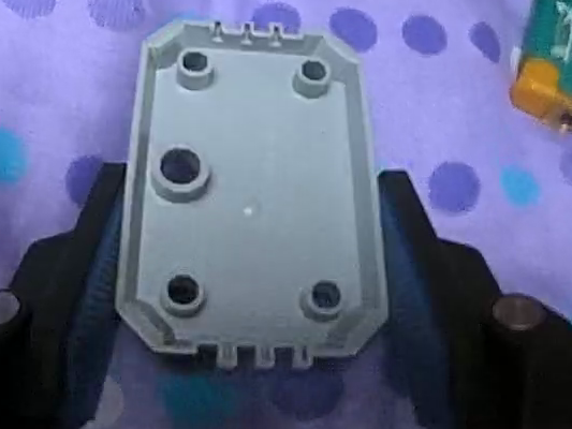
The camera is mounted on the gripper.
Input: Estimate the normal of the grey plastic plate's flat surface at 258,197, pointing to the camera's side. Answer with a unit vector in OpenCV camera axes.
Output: x=0.18, y=-0.41, z=-0.89
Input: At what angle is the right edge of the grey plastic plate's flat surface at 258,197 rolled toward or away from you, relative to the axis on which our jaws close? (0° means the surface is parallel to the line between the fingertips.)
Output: away by 7°
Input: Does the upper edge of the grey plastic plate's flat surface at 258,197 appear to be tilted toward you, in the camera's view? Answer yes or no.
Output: no
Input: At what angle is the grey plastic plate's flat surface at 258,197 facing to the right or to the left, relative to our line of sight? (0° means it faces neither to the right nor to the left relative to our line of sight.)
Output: right by 9°
